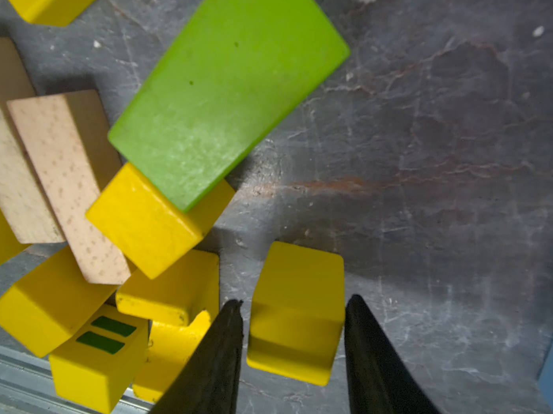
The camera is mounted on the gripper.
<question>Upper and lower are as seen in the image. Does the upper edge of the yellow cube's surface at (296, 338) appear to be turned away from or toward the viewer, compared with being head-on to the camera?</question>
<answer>toward the viewer</answer>
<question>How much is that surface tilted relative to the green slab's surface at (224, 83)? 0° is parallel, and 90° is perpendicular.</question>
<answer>11°</answer>
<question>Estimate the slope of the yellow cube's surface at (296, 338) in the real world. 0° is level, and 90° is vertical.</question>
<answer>11°</answer>
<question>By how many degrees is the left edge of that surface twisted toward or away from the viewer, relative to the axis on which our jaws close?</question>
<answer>7° away from the viewer</answer>
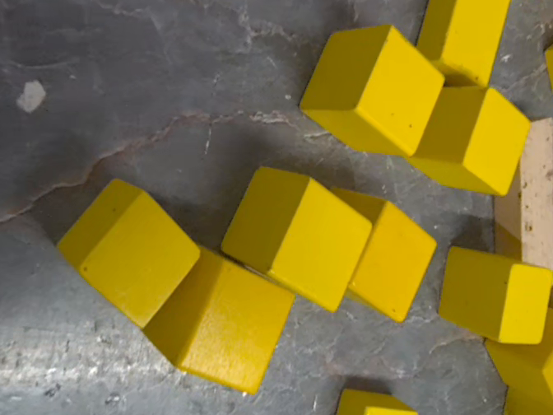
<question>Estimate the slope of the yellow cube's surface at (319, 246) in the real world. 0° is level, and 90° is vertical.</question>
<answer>2°</answer>
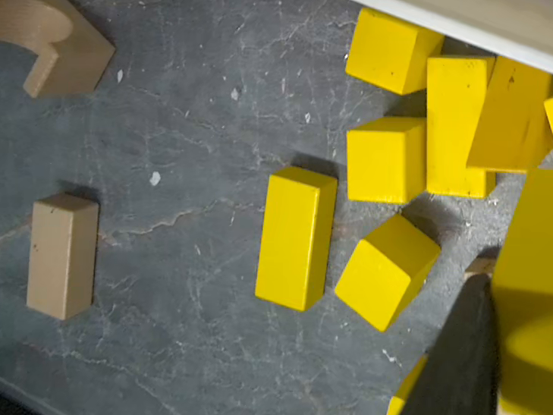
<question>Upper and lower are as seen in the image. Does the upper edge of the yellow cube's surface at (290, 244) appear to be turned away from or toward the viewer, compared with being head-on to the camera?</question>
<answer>toward the viewer</answer>
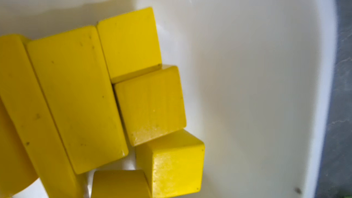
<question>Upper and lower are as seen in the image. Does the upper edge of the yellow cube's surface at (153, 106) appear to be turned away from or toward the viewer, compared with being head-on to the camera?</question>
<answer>toward the viewer</answer>
